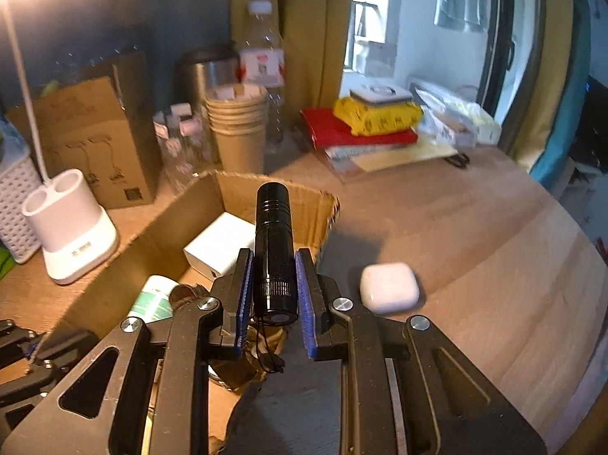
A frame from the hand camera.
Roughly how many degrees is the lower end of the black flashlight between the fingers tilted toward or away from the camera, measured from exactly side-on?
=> 36° toward
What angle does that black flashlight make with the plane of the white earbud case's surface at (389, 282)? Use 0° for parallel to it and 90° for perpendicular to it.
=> 4°
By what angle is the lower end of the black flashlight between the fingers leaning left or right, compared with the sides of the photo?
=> 1° right
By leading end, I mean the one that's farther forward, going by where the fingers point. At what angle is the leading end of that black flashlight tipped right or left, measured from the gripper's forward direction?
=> 1° left
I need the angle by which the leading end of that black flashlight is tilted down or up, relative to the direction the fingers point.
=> 26° up
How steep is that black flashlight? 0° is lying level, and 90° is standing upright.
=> 3°
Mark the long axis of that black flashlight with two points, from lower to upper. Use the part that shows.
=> (274, 339) and (272, 182)
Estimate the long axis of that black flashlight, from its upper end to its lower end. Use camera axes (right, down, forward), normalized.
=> x=0.09, y=0.77, z=-0.64
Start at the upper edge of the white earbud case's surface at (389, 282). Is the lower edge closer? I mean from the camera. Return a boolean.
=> true
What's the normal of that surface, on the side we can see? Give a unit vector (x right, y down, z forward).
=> x=0.04, y=-0.69, z=-0.72
